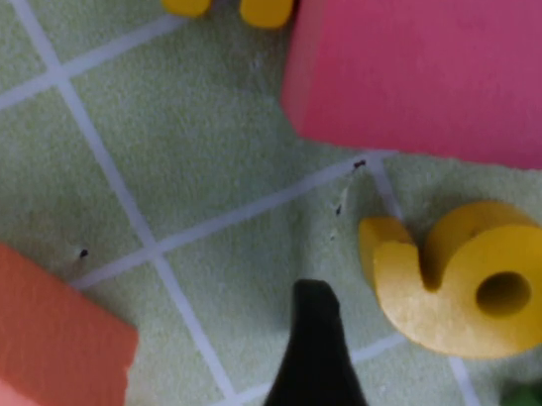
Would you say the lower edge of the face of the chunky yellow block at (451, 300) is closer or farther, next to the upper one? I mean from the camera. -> farther
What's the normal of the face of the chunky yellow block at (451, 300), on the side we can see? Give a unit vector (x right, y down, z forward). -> [0.05, 0.29, -0.96]
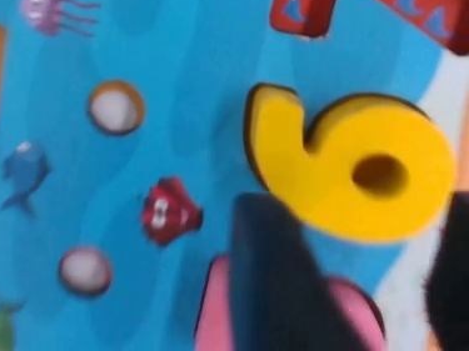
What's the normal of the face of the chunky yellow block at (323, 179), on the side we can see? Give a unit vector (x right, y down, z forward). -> [0.02, 0.29, -0.96]
